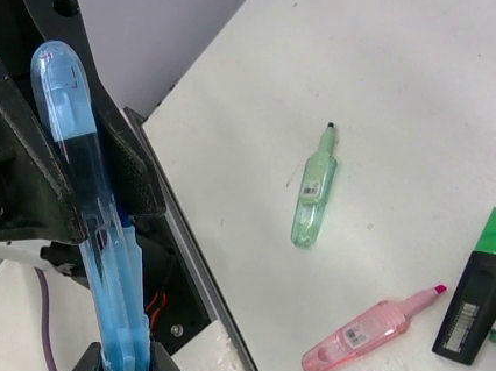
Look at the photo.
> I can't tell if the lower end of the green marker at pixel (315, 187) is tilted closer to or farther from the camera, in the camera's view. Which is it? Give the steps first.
Ends: lower (301, 247); upper (331, 123)
Axis, upper to lower (right, down, forward): (-0.22, 0.93, -0.30)
Result: Closer to the camera.
